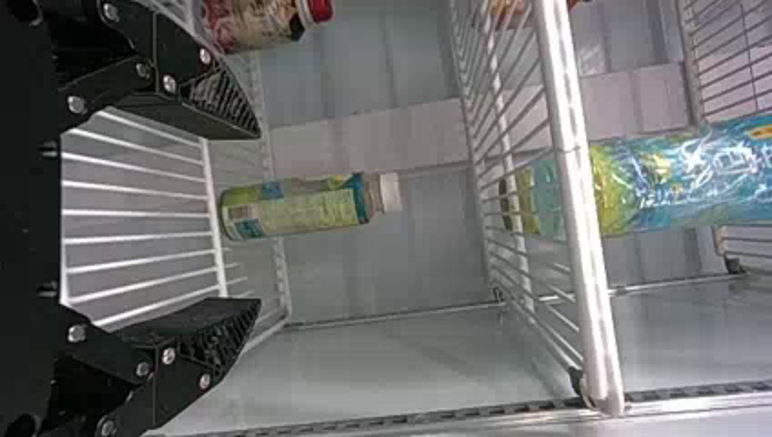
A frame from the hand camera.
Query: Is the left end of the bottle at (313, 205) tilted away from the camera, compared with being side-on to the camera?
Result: yes
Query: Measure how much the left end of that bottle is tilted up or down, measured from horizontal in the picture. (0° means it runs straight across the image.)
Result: 7 degrees down
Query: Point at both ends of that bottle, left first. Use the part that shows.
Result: (220, 217) and (400, 195)
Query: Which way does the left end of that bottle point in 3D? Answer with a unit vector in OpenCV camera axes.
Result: x=-0.99, y=0.12, z=0.07
